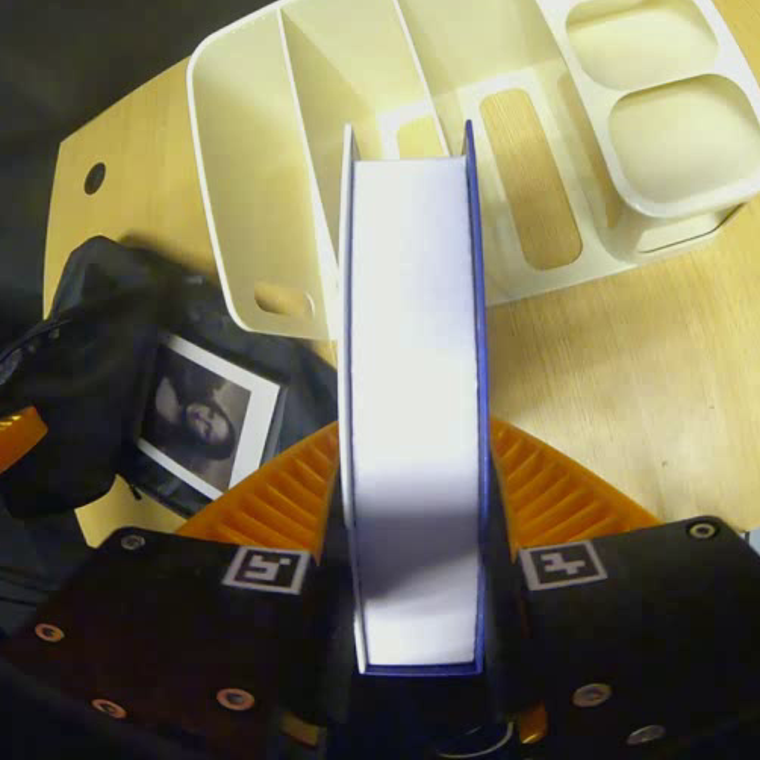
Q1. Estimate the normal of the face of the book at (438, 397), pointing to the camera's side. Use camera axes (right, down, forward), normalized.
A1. [-0.04, 0.14, -0.99]

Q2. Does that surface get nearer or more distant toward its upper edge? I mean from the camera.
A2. nearer

